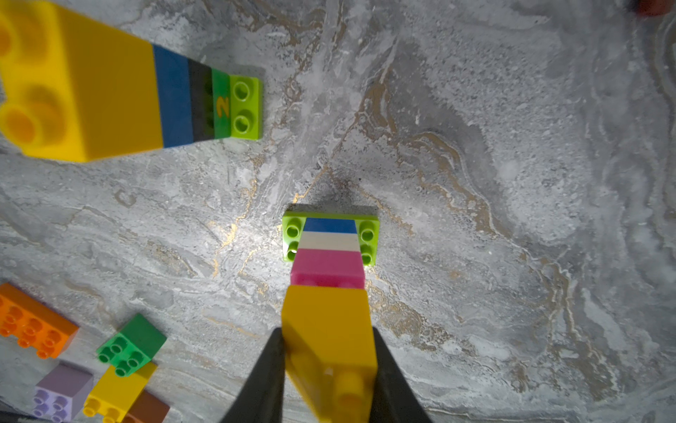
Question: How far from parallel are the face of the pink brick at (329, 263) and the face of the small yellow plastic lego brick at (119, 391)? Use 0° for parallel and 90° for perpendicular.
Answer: 53 deg

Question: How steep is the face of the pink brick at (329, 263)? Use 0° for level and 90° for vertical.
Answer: 89 deg

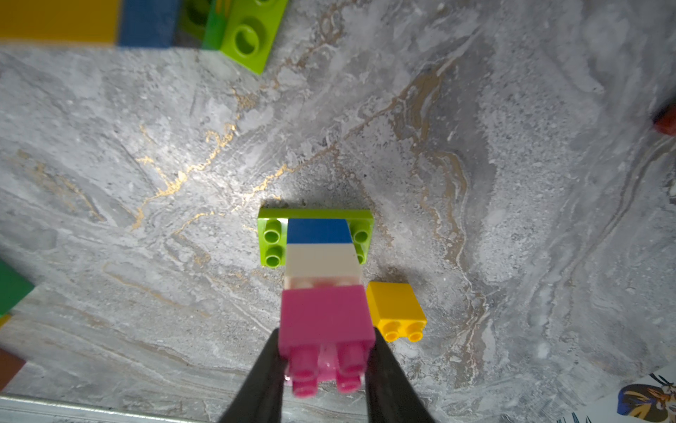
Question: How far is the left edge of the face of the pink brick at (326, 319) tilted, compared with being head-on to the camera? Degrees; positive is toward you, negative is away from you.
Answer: 5

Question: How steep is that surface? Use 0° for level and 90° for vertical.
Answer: 81 deg

